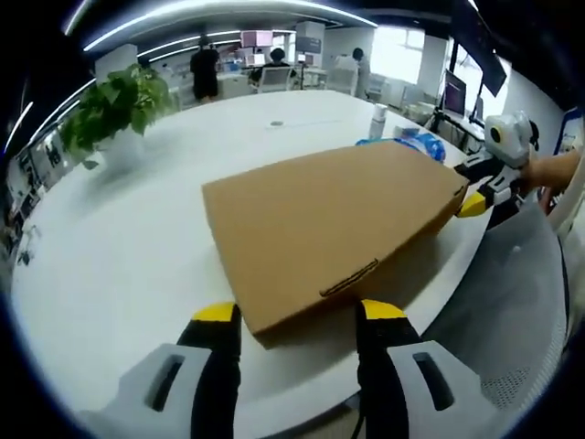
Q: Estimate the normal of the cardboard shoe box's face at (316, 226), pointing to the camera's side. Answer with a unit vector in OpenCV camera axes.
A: [-0.04, -0.71, -0.71]
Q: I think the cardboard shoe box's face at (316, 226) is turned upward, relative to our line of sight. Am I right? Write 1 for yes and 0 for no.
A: 1
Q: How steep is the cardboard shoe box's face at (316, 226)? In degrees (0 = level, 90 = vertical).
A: 4°
